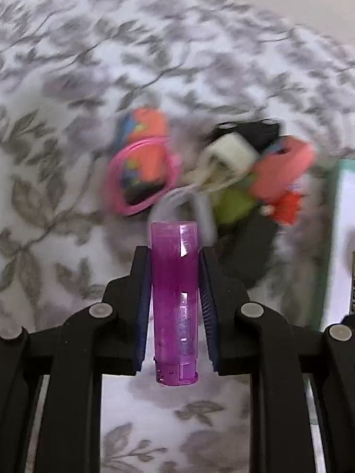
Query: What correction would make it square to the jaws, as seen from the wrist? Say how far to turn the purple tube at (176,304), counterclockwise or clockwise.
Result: turn it counterclockwise by 1 degree
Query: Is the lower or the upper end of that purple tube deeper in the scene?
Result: the lower end
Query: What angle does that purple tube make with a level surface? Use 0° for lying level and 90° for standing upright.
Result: 22 degrees
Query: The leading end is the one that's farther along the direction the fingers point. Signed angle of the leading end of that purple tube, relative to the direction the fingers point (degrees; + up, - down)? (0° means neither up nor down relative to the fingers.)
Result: 70
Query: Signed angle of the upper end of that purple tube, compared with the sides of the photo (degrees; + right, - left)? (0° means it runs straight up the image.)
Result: 2
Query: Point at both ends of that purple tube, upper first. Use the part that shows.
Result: (178,221) and (173,386)
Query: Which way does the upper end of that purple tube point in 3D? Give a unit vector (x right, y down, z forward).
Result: x=0.02, y=-0.99, z=-0.11
